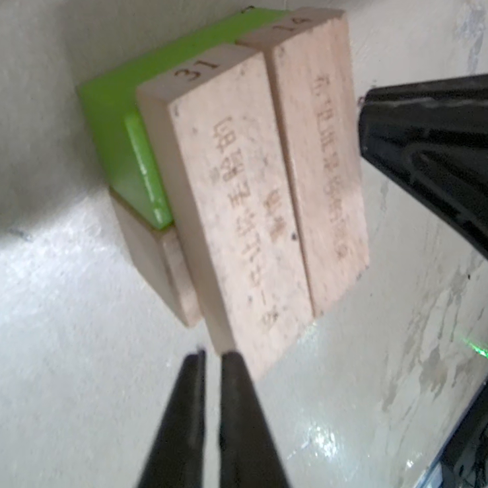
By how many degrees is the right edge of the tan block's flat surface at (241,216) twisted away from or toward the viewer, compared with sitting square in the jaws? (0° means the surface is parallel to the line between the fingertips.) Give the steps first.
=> Normal (right, down, forward): [0.62, 0.42, -0.66]
Line between the fingertips: [1.00, -0.02, 0.07]
Result: Away from the viewer by 35°.
